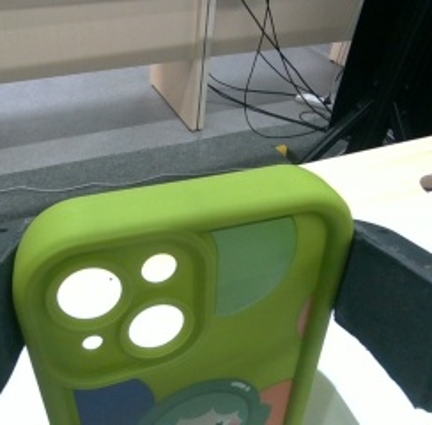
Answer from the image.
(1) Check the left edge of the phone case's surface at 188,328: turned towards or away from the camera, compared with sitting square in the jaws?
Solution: towards
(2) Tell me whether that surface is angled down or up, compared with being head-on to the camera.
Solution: down
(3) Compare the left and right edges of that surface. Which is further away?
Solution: right
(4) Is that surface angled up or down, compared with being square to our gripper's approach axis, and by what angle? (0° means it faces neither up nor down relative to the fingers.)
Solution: down by 7°
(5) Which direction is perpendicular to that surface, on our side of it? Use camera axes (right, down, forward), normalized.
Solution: (0.33, 0.42, -0.85)
